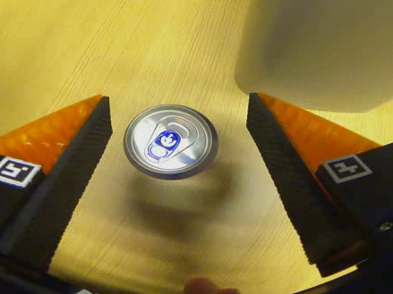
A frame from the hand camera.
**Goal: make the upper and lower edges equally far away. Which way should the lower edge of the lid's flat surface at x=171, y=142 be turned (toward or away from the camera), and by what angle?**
Turn it 1 degree toward the camera.

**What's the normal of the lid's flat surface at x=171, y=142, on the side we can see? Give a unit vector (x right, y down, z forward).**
x=0.02, y=0.03, z=-1.00

